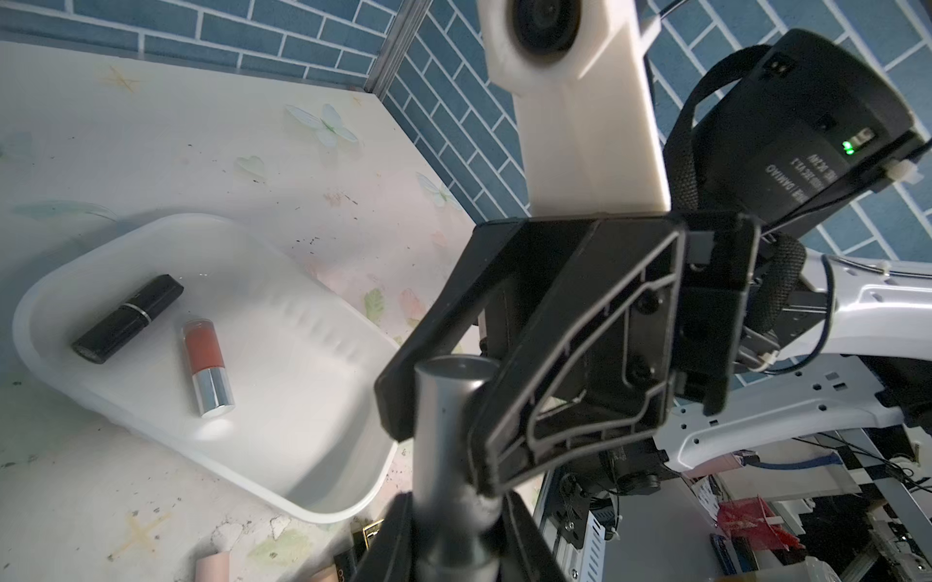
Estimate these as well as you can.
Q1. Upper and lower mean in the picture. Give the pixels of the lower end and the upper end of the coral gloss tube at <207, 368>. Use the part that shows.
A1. <218, 415> and <195, 319>

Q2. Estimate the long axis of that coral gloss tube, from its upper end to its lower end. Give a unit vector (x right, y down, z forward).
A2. [0.41, 0.88, -0.25]

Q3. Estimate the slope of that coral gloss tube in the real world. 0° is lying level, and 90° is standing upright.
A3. 4 deg

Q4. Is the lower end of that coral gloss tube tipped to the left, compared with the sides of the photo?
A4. No

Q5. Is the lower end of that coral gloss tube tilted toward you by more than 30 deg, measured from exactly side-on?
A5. No

